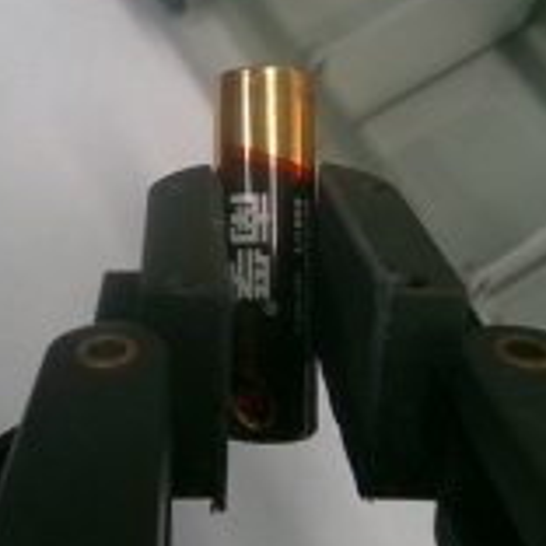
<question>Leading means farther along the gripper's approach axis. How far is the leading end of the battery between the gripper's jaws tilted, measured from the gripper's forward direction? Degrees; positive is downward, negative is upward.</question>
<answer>-63</answer>
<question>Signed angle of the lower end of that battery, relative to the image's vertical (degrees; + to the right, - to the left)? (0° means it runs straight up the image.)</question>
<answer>1</answer>
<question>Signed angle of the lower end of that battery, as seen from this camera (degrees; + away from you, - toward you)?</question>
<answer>-5</answer>
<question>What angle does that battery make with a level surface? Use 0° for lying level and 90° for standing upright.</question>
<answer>10 deg.</answer>
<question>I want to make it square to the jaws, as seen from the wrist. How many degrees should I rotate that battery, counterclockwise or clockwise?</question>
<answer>Turn it 1 deg CW.</answer>
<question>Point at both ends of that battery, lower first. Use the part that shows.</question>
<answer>272,439 and 264,67</answer>
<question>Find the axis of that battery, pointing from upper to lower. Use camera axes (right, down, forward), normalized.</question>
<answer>x=0.02, y=1.00, z=-0.05</answer>
